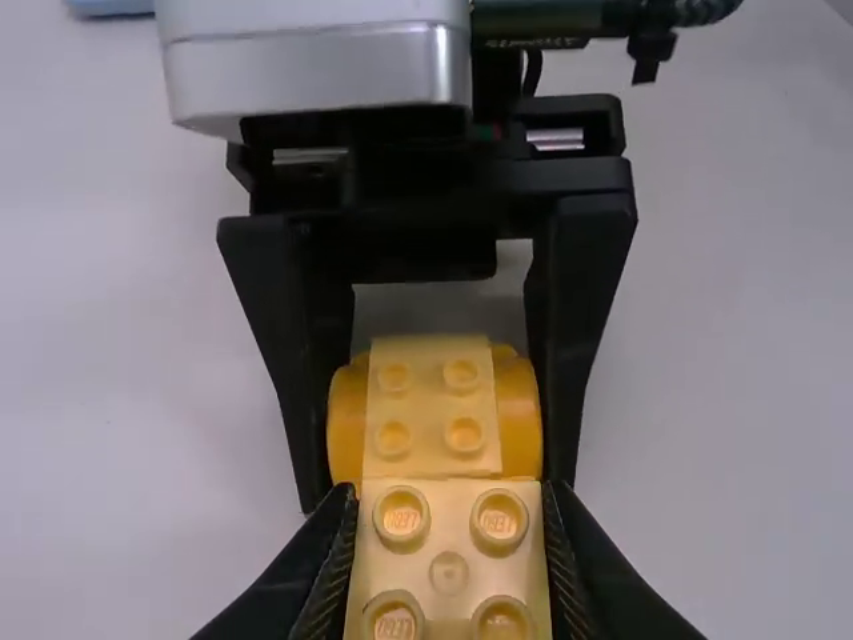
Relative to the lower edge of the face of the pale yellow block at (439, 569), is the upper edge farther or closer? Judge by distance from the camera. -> farther
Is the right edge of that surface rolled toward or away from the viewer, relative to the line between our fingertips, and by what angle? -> away from the viewer by 4°
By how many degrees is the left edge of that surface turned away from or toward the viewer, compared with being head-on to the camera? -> toward the viewer by 3°
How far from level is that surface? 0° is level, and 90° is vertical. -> 6°
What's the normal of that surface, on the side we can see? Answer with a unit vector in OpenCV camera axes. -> x=0.04, y=-0.61, z=-0.79
